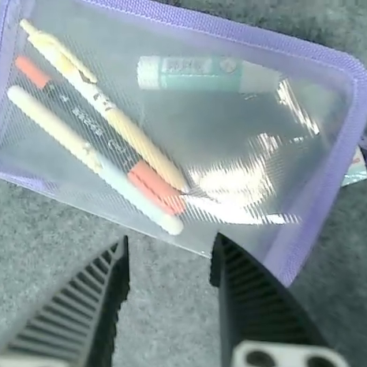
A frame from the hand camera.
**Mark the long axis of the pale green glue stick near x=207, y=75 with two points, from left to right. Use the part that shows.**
x=137, y=70 and x=281, y=80

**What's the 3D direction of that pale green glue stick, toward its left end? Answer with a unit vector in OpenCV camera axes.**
(-0.98, -0.14, 0.17)

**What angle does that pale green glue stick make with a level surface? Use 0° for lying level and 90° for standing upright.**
4°

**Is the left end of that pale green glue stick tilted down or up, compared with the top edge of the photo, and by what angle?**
4° up

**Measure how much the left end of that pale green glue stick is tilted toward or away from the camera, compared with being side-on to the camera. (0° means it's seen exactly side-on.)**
8° away

